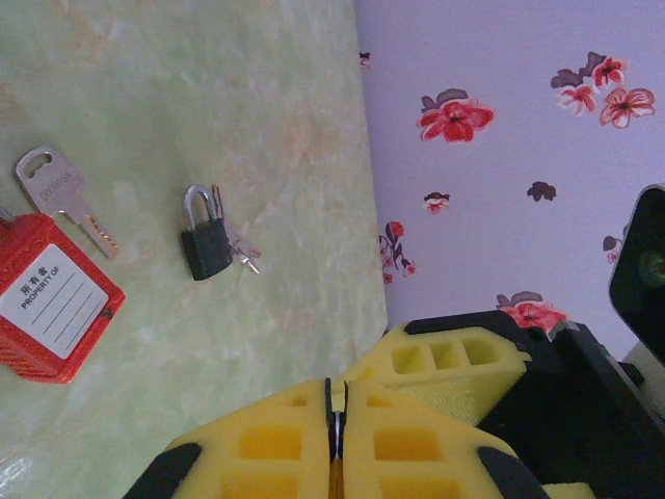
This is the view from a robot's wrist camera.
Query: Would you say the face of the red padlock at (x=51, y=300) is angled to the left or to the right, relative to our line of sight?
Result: right
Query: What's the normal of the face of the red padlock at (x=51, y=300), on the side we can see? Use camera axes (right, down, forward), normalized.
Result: (0.94, -0.05, -0.33)
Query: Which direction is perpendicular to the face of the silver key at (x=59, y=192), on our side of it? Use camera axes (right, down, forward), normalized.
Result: (0.95, -0.06, -0.31)
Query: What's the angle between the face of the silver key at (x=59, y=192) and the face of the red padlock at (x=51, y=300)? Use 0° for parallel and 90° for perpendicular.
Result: 1°
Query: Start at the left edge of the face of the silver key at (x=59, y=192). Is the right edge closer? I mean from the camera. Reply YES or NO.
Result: NO
